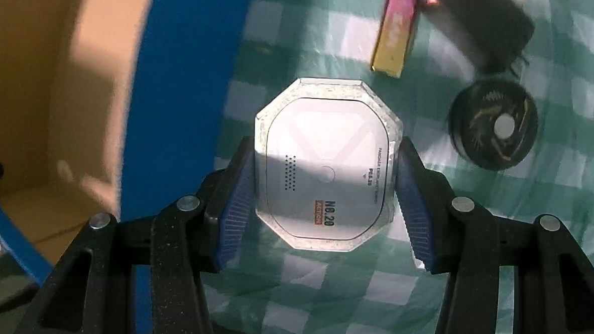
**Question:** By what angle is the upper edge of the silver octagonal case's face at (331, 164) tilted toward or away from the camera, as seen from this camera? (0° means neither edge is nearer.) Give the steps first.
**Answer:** Normal (right, down, forward): (-0.16, 0.28, -0.95)
Result: 16° toward

